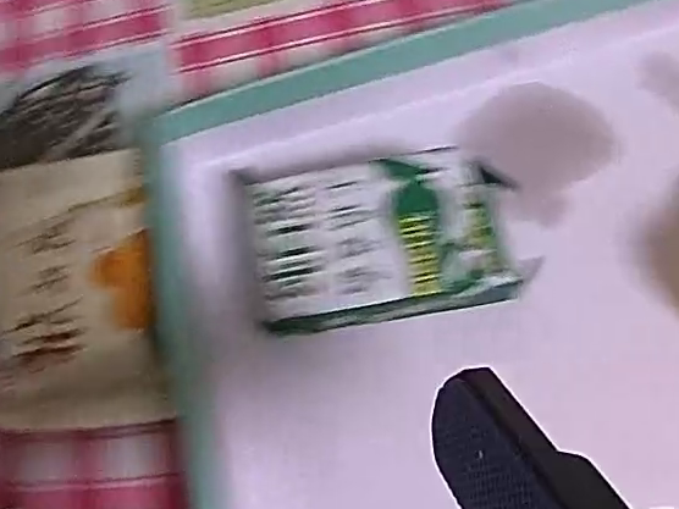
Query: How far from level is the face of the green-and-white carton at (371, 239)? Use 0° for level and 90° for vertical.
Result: 3°.
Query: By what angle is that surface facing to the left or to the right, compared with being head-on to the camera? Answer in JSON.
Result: {"direction": "left", "degrees": 3}
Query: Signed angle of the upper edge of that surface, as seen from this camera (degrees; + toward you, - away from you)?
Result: -19
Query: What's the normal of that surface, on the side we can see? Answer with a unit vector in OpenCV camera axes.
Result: [-0.09, -0.31, -0.95]
